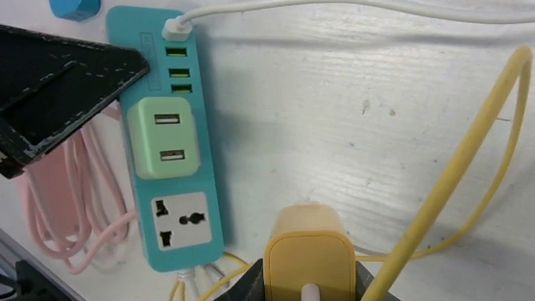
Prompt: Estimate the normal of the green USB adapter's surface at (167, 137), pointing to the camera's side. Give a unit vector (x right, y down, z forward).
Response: [0.42, -0.07, -0.90]

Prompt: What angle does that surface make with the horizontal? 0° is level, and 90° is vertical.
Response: 67°

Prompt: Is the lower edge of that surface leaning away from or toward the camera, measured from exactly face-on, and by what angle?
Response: 6° toward

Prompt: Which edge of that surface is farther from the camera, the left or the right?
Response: Right

